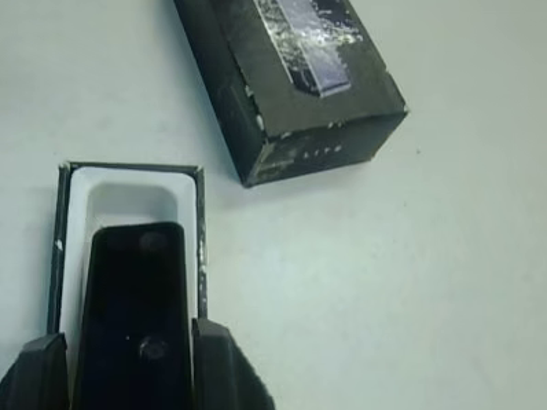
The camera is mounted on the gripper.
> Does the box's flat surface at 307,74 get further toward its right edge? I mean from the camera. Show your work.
Normal (right, down, forward): [0.29, -0.54, -0.79]
Result: Yes.
